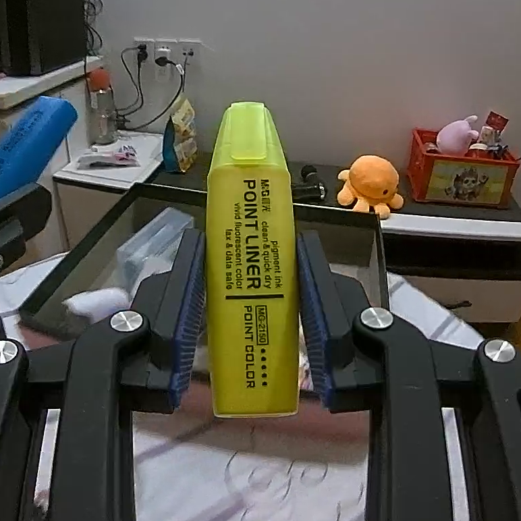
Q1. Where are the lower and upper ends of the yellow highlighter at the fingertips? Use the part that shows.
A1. (255, 416) and (247, 102)

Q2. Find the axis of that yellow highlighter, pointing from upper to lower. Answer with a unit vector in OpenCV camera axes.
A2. x=0.03, y=0.94, z=-0.35

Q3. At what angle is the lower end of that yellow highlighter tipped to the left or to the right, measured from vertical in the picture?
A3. To the right by 1°.

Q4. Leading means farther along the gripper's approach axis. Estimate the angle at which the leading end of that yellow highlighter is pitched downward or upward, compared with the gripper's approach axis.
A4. Upward by 38°.

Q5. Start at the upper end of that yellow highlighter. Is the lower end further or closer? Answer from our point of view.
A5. Closer.

